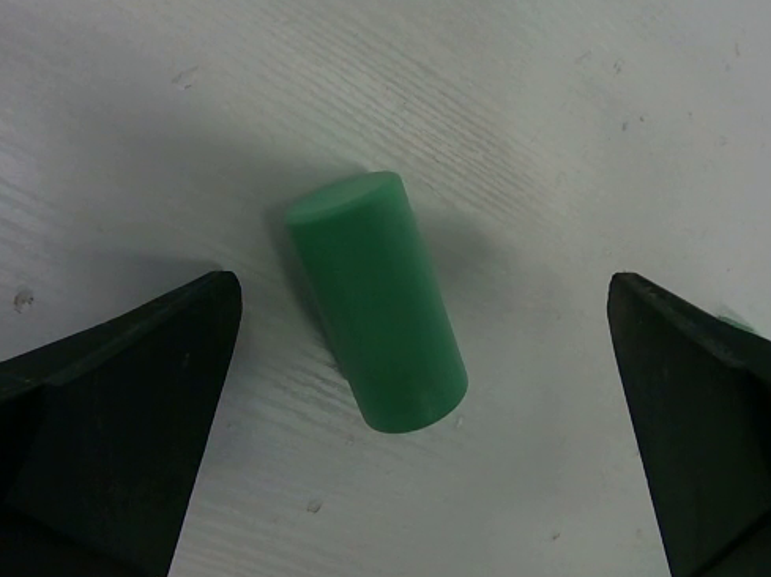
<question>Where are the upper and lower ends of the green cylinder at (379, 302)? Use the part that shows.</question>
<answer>(341, 181) and (419, 428)</answer>
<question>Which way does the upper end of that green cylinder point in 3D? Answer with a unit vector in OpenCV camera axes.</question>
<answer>(-0.28, -0.89, -0.37)</answer>
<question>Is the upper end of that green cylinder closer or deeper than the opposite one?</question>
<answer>Closer</answer>
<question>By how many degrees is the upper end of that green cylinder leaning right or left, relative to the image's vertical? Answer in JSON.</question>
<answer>{"direction": "left", "degrees": 18}</answer>
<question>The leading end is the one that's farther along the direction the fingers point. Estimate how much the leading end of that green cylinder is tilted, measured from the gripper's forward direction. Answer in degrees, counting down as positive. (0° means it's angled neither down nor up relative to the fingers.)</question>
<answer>-59</answer>
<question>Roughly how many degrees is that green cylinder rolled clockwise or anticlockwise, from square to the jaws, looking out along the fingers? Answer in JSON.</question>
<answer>{"direction": "anticlockwise", "degrees": 17}</answer>
